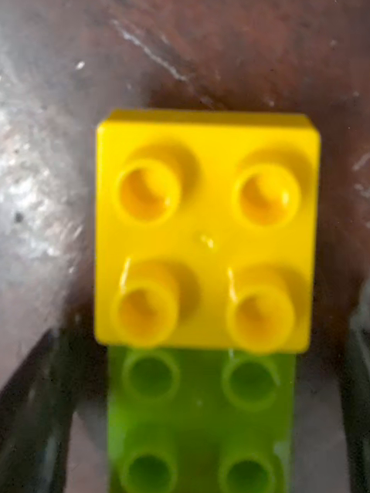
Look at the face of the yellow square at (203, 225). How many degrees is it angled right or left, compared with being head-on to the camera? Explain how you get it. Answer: Normal (right, down, forward): (-0.04, 0.39, -0.92)
Result: Left by 1°.
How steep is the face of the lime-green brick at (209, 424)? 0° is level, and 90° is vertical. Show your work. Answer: Normal (right, down, forward): (-0.04, 0.46, -0.89)
Up: (-0.06, 0.44, -0.90)
Result: 2°.
